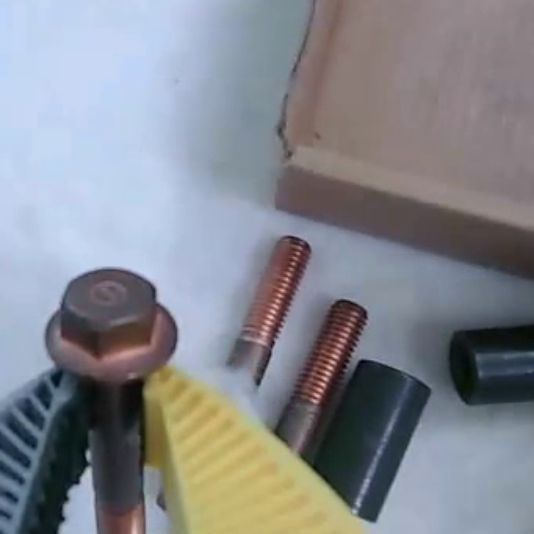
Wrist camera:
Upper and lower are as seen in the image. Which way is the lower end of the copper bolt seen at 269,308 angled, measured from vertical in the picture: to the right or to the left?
Left
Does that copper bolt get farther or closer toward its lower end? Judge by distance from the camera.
Closer
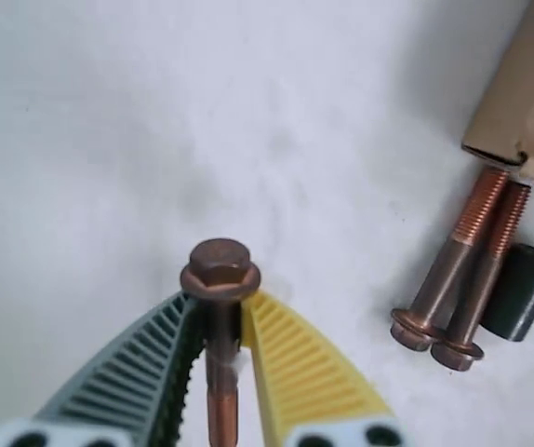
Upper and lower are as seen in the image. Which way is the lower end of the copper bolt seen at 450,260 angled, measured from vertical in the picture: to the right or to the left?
Left
